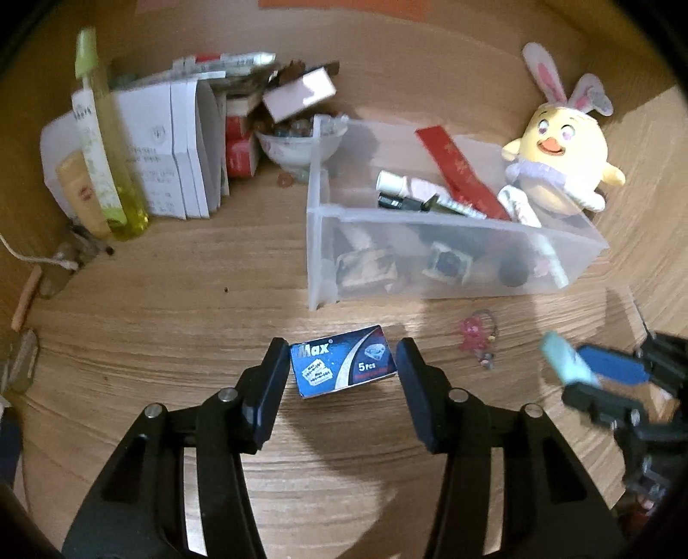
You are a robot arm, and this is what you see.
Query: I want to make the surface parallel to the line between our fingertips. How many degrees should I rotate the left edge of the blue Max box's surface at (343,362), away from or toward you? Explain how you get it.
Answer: Normal (right, down, forward): x=0.12, y=-0.57, z=-0.81
Line between the fingertips: x=1.00, y=0.01, z=0.01
Result: Turn it 6 degrees away from me
